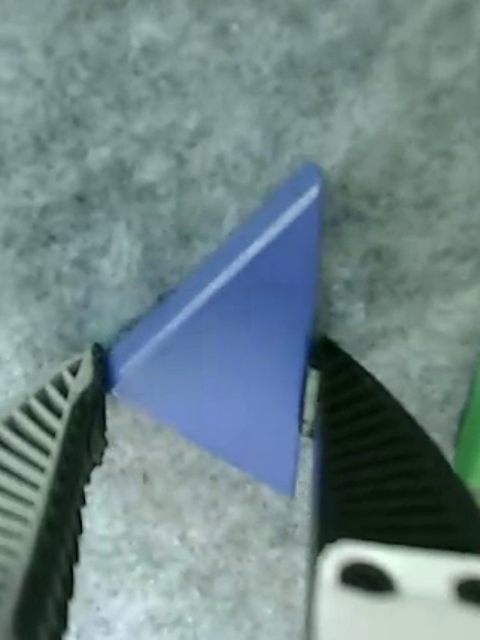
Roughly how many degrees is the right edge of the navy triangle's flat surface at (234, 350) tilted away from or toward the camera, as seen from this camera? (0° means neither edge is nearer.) 11 degrees away
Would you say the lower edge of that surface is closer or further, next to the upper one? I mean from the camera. Further
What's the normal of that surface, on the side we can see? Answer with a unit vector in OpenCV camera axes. [0.15, 0.55, -0.82]
